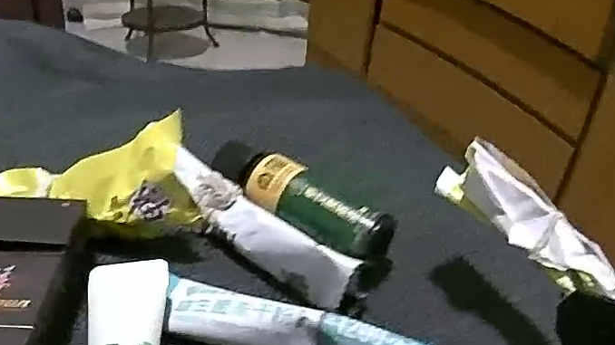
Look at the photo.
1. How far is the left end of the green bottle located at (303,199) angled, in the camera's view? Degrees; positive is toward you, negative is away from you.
-27
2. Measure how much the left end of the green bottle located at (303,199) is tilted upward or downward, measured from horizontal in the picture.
Upward by 32°.
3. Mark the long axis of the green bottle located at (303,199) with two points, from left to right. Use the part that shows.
(218,149) and (385,253)
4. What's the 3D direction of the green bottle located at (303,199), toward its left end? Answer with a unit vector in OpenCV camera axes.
x=-0.77, y=-0.44, z=0.46
